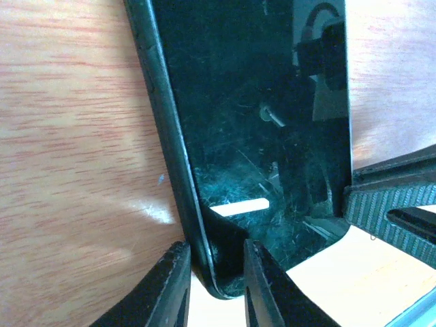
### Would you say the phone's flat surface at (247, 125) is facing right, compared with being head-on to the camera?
yes

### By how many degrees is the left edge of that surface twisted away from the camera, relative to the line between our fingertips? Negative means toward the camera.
-28

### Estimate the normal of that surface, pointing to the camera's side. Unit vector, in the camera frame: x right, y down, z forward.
(0.47, 0.19, -0.86)

